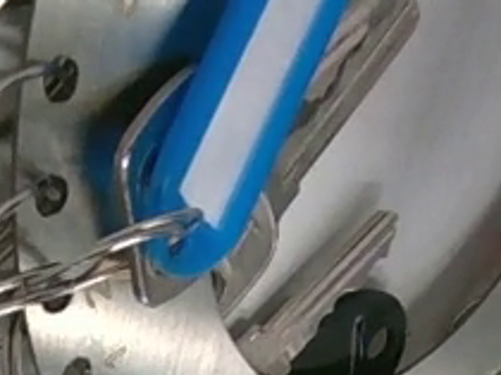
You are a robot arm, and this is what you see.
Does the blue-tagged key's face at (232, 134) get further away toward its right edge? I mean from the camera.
Yes.

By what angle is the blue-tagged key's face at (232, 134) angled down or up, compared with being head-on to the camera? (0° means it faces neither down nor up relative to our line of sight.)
Down by 8 degrees.

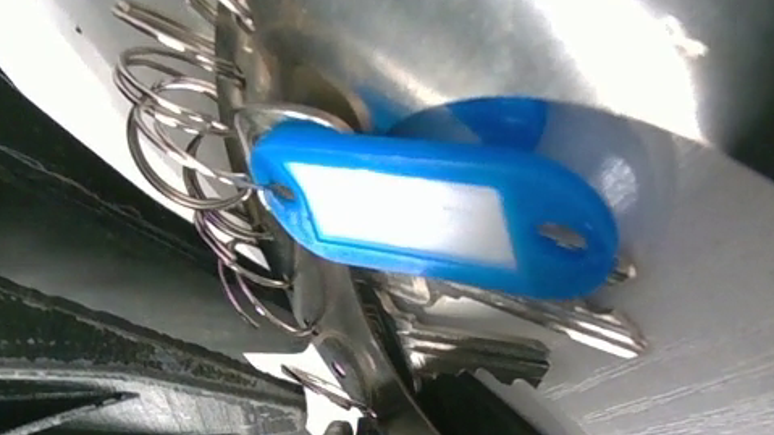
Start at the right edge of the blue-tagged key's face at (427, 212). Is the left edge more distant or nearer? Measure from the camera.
More distant.

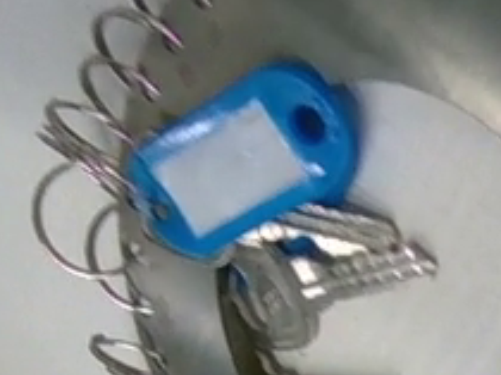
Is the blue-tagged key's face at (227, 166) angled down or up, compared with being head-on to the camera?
Down.

